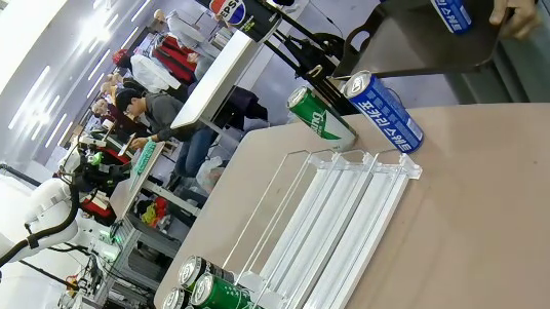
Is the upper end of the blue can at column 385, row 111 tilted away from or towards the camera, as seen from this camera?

towards the camera

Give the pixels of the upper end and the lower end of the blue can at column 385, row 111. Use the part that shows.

column 352, row 76 and column 418, row 148

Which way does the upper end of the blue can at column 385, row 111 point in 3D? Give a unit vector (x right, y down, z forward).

x=-0.74, y=-0.58, z=-0.34

